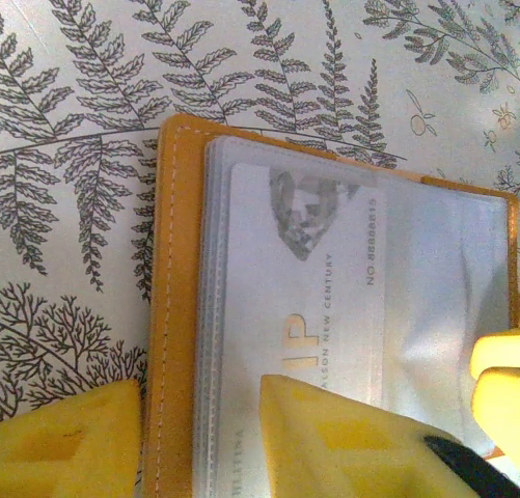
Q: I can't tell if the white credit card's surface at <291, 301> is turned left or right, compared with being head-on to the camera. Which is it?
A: Right
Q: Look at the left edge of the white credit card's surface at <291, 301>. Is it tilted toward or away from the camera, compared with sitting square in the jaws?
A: Toward
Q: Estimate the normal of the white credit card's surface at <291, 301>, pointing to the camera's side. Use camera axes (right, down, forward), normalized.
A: [0.61, -0.01, -0.79]
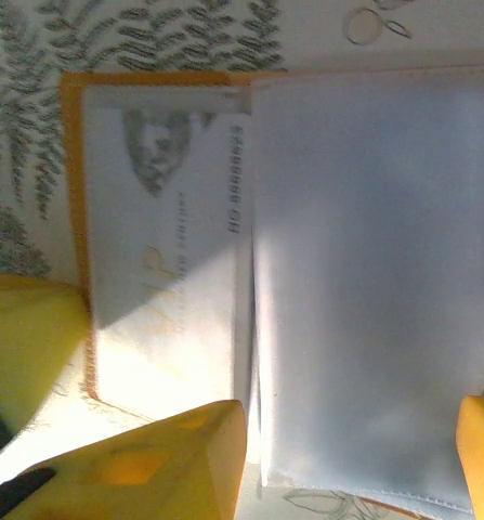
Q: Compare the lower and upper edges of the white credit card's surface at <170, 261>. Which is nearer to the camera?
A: Upper
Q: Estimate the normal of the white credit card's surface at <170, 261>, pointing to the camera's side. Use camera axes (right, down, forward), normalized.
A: [-0.57, 0.17, -0.81]
